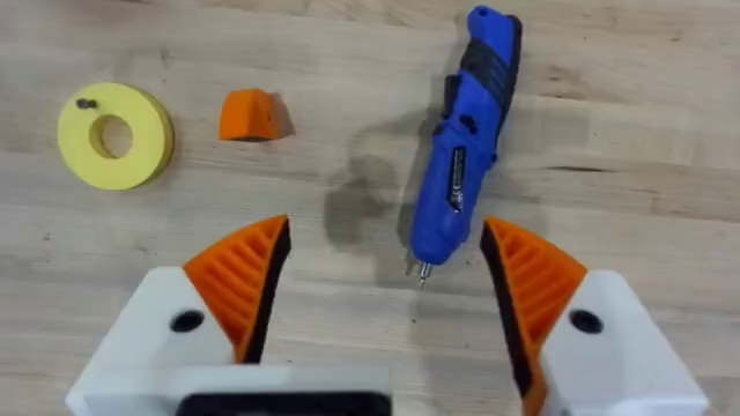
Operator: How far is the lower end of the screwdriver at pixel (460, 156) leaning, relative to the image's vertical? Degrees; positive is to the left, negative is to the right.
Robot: 17
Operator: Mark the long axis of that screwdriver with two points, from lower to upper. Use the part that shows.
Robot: (421, 289) and (504, 10)
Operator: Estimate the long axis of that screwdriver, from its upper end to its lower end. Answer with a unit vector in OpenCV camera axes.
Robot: x=-0.27, y=0.96, z=0.09
